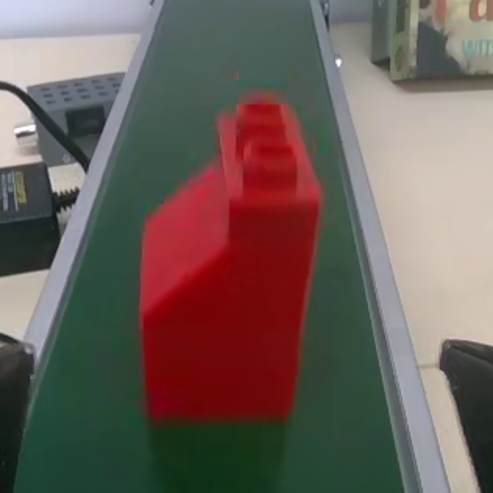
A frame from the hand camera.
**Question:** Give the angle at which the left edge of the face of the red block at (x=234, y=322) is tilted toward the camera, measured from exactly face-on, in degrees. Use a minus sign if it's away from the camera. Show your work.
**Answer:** Normal (right, down, forward): [0.11, 0.54, -0.83]
Result: 7

